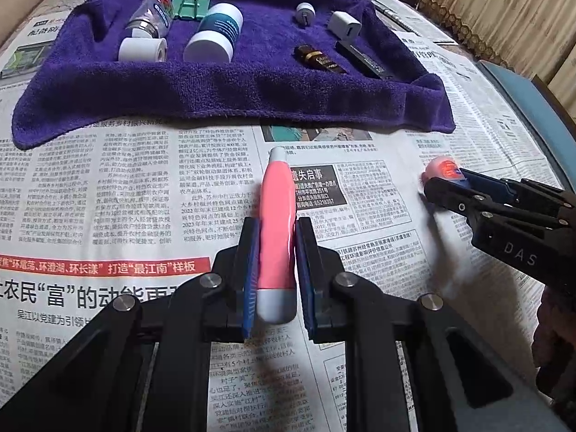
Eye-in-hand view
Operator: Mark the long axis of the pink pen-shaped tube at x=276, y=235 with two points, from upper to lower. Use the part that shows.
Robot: x=276, y=146 and x=276, y=323
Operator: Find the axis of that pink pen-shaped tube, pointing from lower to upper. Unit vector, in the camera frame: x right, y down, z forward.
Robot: x=-0.02, y=-0.91, z=0.41
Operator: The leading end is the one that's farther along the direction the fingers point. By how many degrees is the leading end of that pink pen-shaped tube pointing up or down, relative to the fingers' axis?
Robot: 38° up.
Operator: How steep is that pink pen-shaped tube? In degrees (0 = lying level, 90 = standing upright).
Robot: 2°.
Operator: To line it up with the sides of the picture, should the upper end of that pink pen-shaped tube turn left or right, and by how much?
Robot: 0°.
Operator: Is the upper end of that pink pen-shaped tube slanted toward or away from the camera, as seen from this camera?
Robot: Away from the camera.
